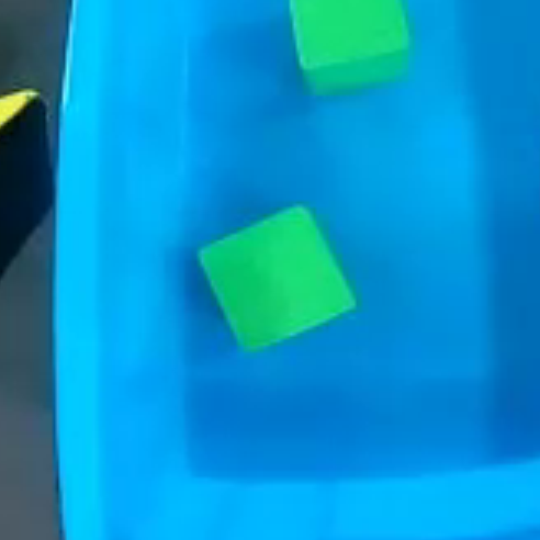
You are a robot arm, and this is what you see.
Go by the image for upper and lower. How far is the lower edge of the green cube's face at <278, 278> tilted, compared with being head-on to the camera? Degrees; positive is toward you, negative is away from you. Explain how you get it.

Normal (right, down, forward): (-0.15, -0.01, -0.99)
Result: 0

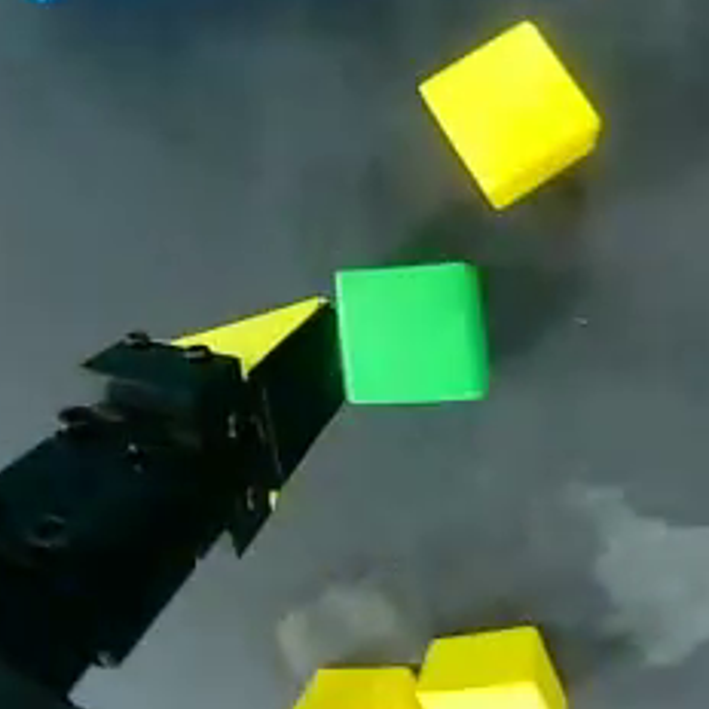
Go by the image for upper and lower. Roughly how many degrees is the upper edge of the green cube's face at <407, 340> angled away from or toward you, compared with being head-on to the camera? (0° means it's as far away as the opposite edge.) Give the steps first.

Normal (right, down, forward): (-0.29, 0.14, -0.95)
Result: 7 degrees toward.

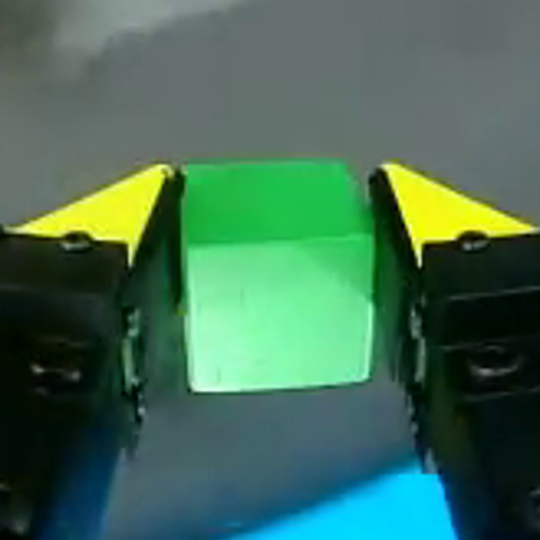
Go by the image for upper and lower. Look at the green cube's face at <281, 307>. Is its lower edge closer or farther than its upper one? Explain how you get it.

Normal (right, down, forward): (0.06, 0.43, -0.90)
Result: Farther.

